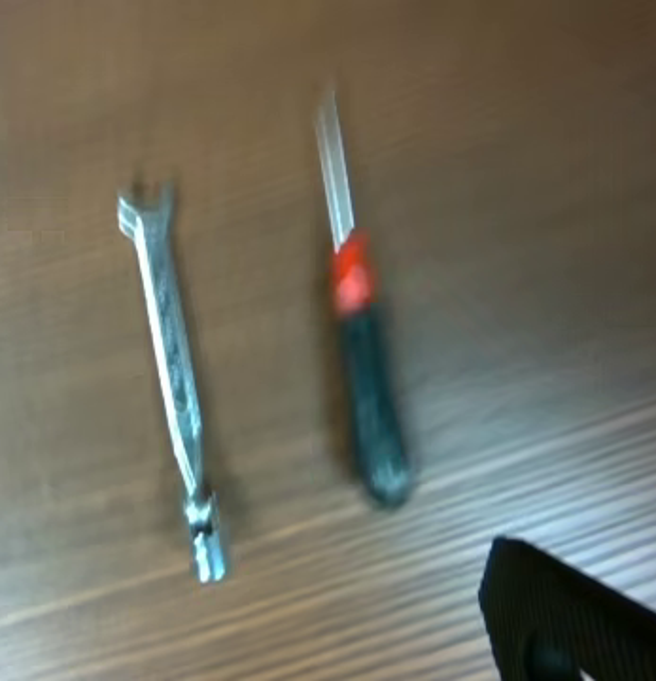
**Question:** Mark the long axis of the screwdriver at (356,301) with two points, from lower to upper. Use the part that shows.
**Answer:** (388,508) and (323,93)

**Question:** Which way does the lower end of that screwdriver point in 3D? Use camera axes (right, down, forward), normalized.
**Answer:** x=0.15, y=0.98, z=0.12

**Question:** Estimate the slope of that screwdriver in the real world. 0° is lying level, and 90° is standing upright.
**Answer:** 6°

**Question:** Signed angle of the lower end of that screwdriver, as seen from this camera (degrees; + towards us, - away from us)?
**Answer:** -4

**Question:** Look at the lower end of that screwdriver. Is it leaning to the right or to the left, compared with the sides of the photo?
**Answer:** To the right

